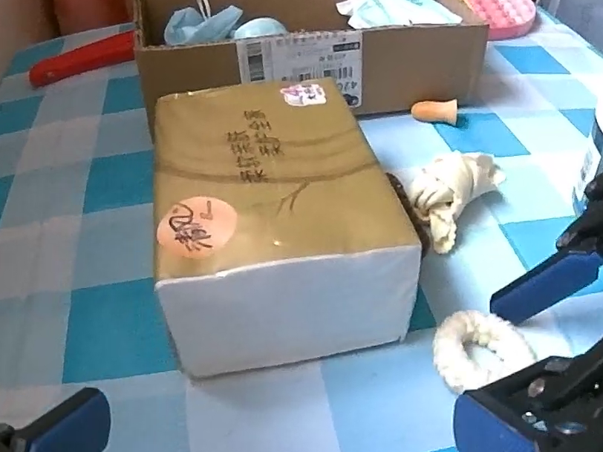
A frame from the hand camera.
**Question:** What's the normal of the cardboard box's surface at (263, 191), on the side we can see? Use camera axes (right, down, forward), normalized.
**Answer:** x=-0.01, y=-0.73, z=-0.68

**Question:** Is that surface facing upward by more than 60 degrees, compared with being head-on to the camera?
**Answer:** No.

